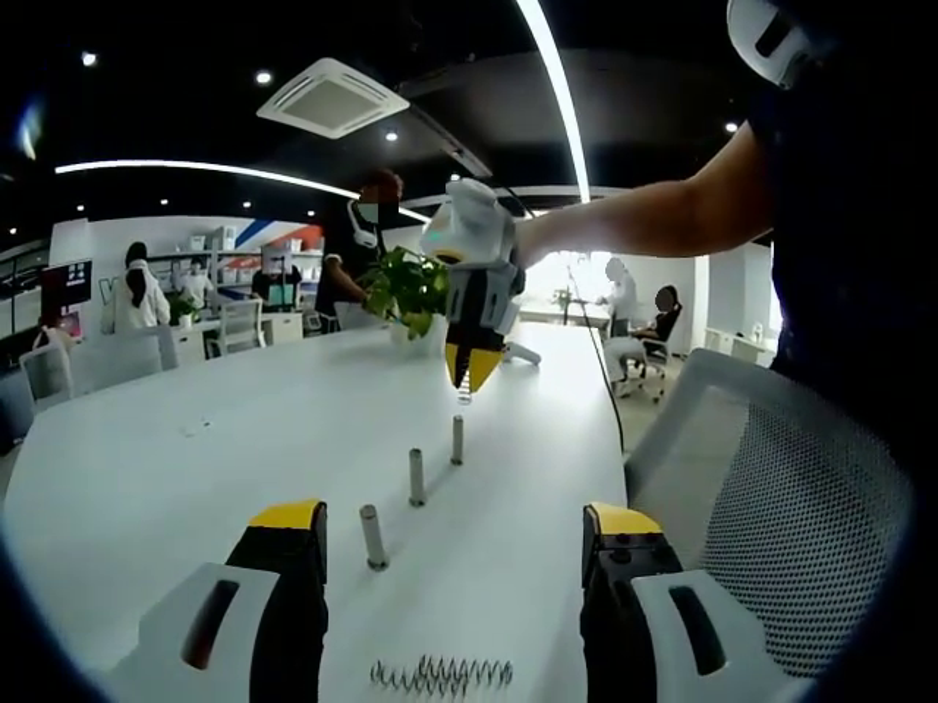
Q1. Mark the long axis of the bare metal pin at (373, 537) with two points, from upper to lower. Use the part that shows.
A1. (366, 504) and (380, 570)

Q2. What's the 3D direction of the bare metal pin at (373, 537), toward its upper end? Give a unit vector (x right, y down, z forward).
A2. (0.04, -0.97, -0.23)

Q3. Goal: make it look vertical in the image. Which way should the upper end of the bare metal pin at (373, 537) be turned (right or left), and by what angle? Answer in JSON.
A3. {"turn": "right", "degrees": 12}

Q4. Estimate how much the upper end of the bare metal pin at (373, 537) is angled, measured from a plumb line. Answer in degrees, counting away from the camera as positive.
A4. -2

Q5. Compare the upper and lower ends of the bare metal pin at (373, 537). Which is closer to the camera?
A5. Upper

